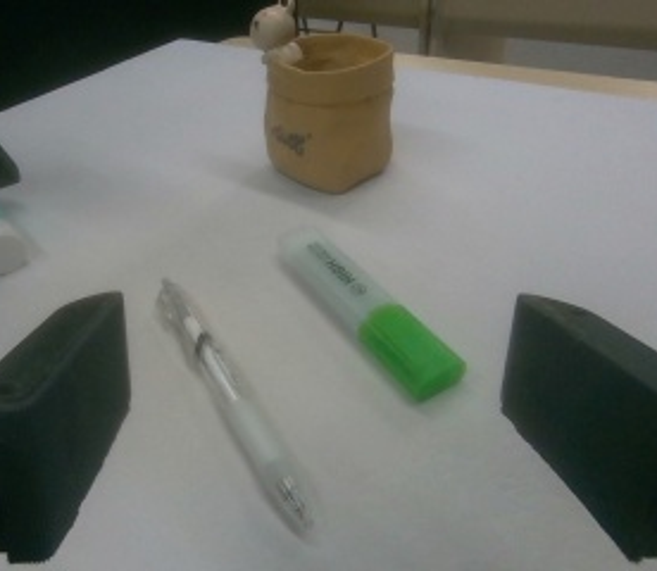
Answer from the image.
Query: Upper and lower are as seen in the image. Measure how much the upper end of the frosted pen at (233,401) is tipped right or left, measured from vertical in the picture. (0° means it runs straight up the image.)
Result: 31 degrees left
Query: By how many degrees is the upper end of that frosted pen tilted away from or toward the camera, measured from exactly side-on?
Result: 40 degrees away from the camera
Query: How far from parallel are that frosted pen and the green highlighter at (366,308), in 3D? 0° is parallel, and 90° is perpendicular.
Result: 3 degrees
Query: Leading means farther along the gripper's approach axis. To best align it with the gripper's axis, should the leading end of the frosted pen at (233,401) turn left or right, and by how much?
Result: Turn it 29 degrees right
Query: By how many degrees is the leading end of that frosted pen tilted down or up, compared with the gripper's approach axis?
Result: 20 degrees up
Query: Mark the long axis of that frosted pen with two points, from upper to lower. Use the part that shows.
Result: (163,283) and (310,528)
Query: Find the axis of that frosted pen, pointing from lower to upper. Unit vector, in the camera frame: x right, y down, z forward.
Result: [-0.54, -0.54, 0.64]
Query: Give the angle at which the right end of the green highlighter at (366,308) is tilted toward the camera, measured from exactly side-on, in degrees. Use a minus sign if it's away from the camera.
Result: 40
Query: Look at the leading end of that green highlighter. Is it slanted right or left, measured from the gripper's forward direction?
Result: Left
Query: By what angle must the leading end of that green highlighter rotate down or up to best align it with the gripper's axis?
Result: Turn it 18 degrees down
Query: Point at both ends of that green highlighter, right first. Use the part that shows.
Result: (448,389) and (288,232)
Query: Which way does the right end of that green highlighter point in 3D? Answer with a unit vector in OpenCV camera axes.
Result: [0.51, 0.53, -0.68]
